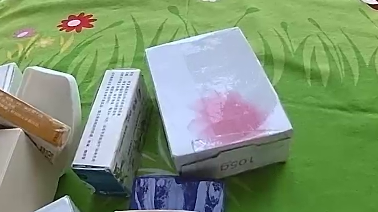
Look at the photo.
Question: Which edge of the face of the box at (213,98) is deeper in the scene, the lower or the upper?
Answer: The upper edge

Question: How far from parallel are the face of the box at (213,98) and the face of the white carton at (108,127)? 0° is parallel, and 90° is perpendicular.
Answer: 1°

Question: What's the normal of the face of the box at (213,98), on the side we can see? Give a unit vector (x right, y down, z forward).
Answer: [-0.09, -0.63, -0.77]

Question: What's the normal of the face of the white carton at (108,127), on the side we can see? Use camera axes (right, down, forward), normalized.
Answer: [-0.11, -0.64, -0.76]

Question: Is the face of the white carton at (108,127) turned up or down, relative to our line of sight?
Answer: Up

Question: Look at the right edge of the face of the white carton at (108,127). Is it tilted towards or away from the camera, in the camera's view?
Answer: Towards the camera

